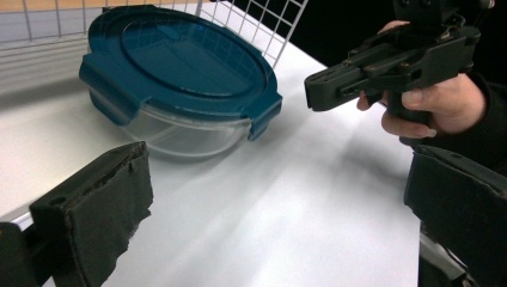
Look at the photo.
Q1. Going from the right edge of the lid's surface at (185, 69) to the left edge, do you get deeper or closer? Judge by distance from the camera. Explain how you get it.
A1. Normal (right, down, forward): x=0.37, y=-0.64, z=-0.68
Result: Closer.

